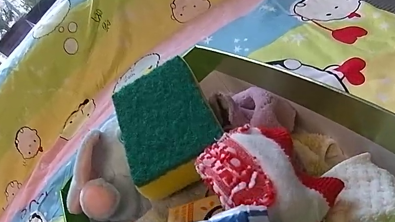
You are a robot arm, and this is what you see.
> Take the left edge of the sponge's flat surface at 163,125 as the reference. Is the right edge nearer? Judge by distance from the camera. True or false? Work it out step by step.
Normal (right, down, forward): [-0.37, -0.54, -0.75]
Result: true
